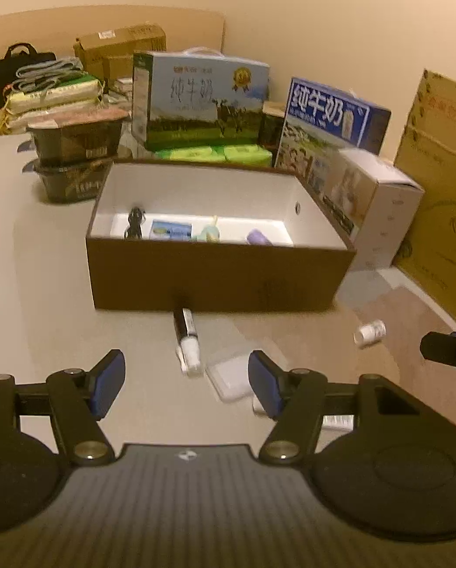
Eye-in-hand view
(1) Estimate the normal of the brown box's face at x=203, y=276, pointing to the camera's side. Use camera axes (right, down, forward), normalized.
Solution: x=0.16, y=0.69, z=-0.71
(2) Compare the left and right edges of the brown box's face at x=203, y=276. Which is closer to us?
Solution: the left edge
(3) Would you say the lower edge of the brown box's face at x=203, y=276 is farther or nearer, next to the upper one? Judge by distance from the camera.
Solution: farther
